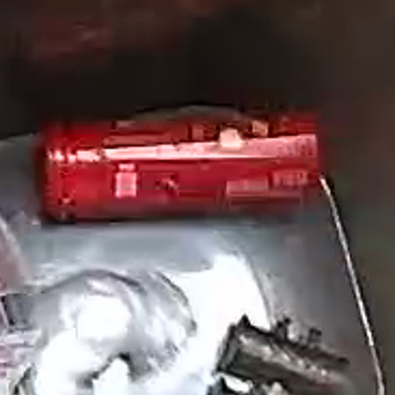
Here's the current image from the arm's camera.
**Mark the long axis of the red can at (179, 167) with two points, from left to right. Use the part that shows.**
(38, 175) and (321, 157)

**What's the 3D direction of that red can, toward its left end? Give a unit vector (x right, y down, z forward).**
(-0.98, 0.07, -0.17)

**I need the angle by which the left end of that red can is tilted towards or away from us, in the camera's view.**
9 degrees towards.

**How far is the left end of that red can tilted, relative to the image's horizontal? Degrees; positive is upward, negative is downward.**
-4

